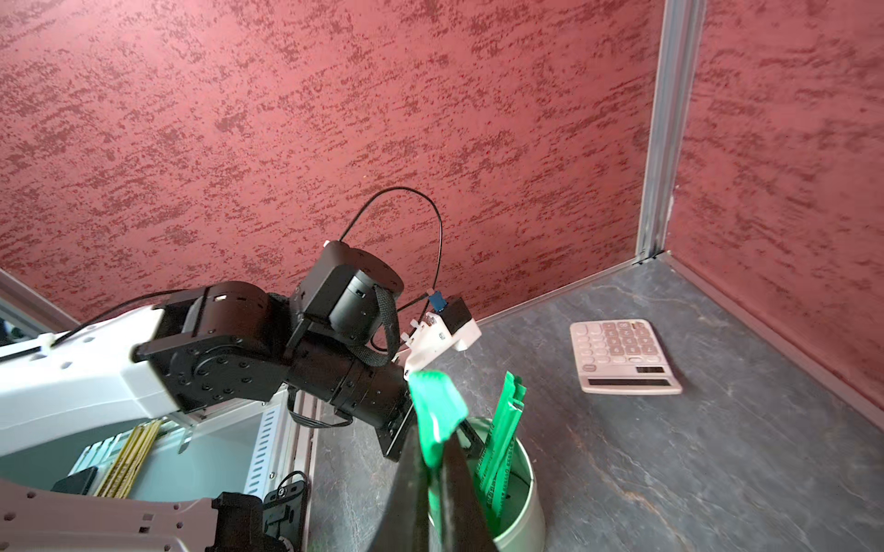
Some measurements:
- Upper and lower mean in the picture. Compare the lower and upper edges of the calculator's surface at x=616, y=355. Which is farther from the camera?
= upper
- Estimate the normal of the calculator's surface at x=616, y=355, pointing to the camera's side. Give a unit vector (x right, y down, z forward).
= (-0.25, -0.82, -0.52)
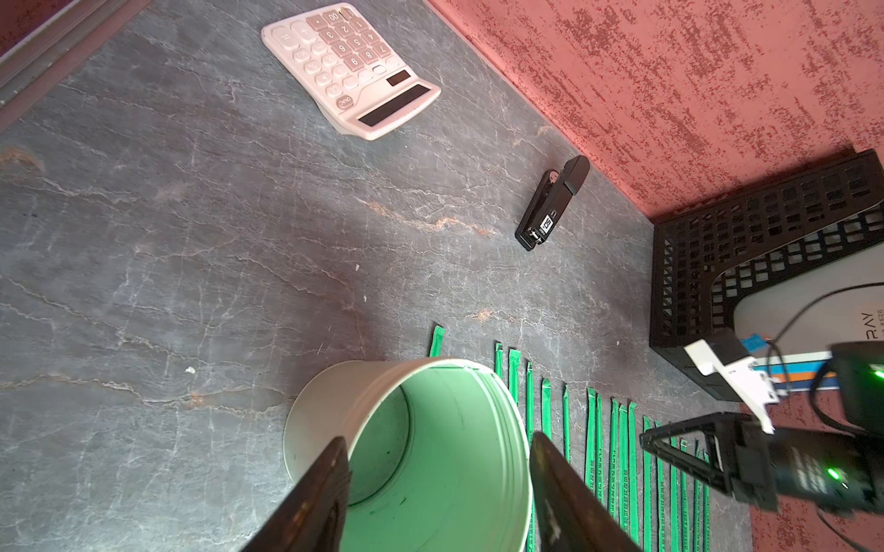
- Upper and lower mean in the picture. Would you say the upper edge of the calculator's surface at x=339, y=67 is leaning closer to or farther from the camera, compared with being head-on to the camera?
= farther
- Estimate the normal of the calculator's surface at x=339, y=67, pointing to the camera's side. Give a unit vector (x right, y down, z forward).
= (0.43, -0.31, -0.85)
